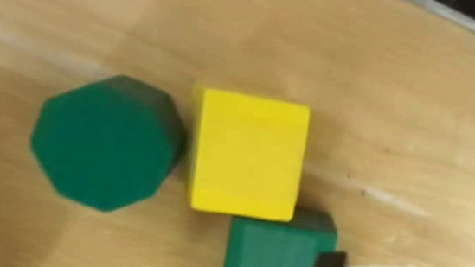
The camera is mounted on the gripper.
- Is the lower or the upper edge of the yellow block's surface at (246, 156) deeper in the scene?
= Lower.
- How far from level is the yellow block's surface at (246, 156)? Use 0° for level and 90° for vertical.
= 2°.
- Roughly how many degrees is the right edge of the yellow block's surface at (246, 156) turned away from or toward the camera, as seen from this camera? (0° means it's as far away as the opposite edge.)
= 1° toward.
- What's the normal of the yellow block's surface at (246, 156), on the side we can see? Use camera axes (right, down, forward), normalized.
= [-0.04, 0.16, -0.99]
